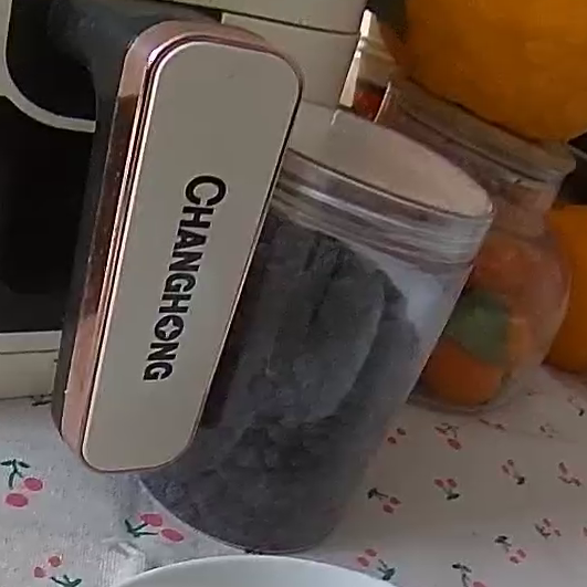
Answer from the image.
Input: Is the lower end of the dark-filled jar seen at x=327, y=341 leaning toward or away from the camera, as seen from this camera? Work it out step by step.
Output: Ends: lower x=234, y=545; upper x=411, y=138
Axis, upper to lower (right, down, forward): [-0.34, 0.85, 0.40]
Result: Away
